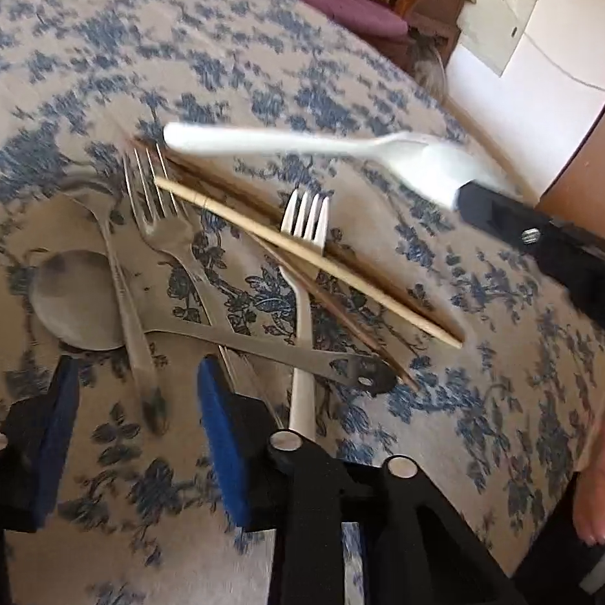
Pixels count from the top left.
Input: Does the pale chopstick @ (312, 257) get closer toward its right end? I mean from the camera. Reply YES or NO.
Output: NO
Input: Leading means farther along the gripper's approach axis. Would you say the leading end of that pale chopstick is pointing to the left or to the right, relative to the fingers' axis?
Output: left
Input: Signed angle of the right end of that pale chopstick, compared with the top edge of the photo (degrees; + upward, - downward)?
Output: -29
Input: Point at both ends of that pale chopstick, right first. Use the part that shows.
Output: (461, 347) and (154, 178)
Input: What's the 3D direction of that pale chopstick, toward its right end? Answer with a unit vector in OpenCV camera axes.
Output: (0.86, 0.45, 0.24)
